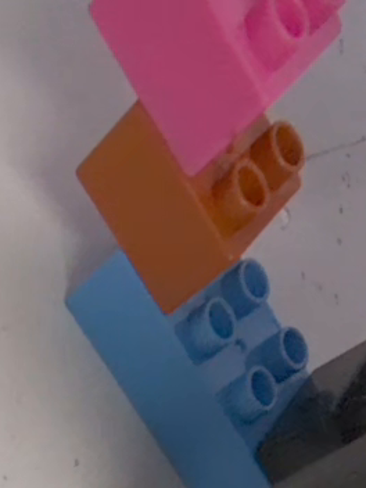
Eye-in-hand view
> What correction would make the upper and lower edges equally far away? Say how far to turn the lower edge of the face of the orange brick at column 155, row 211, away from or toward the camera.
turn it 13 degrees toward the camera
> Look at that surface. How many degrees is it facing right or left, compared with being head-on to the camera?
27 degrees left
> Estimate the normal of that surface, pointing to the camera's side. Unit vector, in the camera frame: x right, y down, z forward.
x=-0.42, y=0.22, z=-0.88
